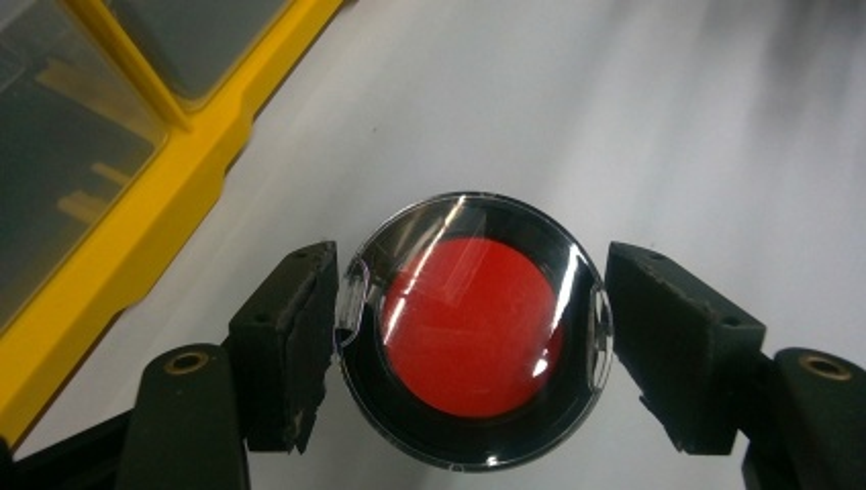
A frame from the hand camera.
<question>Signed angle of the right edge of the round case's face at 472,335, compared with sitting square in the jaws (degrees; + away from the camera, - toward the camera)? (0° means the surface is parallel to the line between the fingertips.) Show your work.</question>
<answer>Normal (right, down, forward): (0.01, -0.29, -0.96)
Line between the fingertips: (1.00, 0.00, 0.00)
Result: 1</answer>
